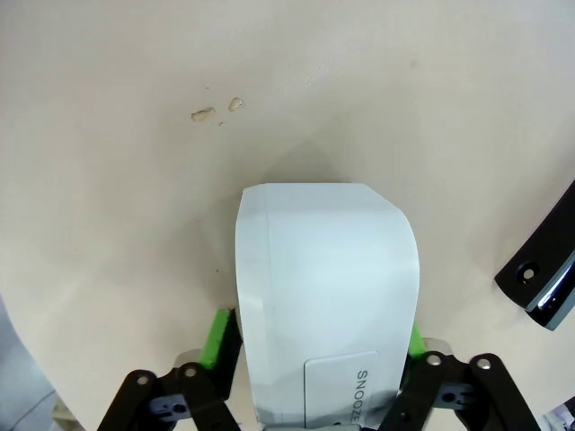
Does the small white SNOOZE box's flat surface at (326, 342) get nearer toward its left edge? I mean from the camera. Yes
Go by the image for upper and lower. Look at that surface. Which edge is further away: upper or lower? Lower
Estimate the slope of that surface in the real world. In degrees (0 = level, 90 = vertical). 6°
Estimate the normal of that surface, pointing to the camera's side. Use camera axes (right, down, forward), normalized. x=0.11, y=0.22, z=-0.97
